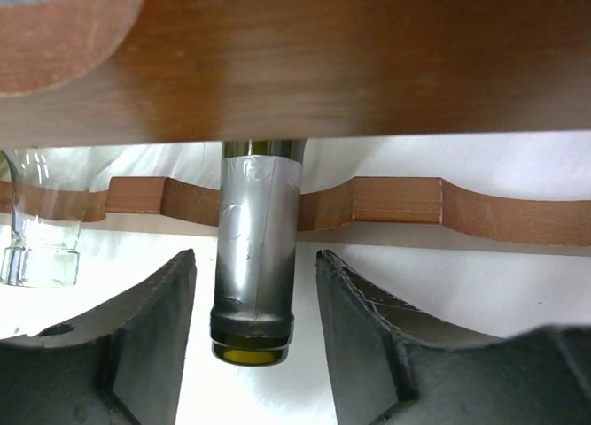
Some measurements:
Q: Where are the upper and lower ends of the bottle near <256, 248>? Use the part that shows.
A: <265, 137> and <246, 365>
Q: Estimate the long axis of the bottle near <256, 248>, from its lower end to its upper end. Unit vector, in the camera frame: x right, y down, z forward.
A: (0.07, -0.99, 0.10)
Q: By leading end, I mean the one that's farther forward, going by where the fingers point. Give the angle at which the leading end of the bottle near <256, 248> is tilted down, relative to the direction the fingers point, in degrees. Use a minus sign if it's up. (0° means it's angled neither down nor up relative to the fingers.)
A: -34
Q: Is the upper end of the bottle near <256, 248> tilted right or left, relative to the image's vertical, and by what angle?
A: right by 5°
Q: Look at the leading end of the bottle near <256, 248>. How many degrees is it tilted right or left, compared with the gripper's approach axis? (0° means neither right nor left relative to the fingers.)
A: right by 6°
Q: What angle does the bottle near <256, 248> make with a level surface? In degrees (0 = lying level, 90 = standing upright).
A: 5°
